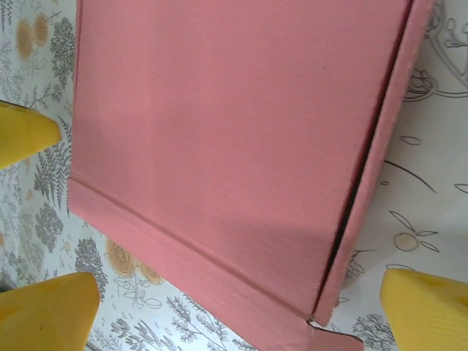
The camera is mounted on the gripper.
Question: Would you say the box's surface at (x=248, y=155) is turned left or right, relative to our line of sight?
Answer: left

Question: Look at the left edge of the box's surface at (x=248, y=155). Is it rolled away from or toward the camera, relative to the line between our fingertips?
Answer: away from the camera

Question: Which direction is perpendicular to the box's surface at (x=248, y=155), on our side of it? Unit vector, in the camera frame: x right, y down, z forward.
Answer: [-0.58, 0.09, -0.81]

